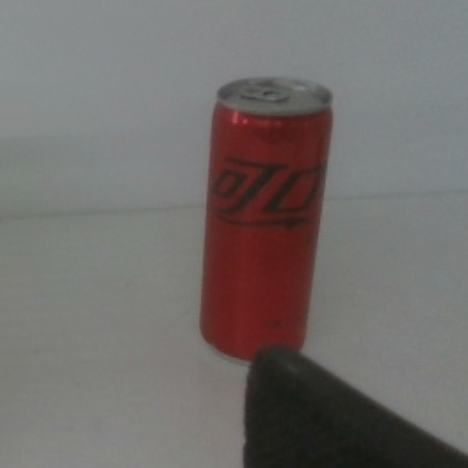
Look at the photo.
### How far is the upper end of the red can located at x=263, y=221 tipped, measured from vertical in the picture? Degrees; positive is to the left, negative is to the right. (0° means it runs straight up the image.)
-5

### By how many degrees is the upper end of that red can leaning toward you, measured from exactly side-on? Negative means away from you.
30

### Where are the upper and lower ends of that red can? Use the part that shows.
x=275, y=79 and x=251, y=361

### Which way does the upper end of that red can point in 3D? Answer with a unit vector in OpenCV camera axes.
x=0.06, y=-0.86, z=-0.50

